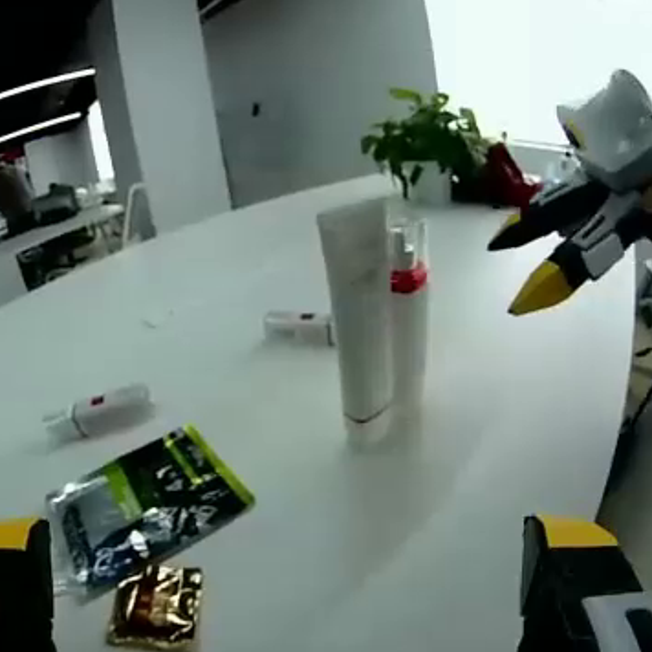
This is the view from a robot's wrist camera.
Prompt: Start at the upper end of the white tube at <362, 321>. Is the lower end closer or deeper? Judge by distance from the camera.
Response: Deeper

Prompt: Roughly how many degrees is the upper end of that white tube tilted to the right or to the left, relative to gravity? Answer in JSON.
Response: {"direction": "left", "degrees": 1}

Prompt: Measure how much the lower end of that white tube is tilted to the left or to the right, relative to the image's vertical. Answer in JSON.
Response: {"direction": "right", "degrees": 5}

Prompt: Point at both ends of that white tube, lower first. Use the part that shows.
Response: <369, 442> and <349, 201>

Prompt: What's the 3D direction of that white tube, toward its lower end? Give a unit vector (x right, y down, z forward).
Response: x=0.11, y=0.89, z=0.44

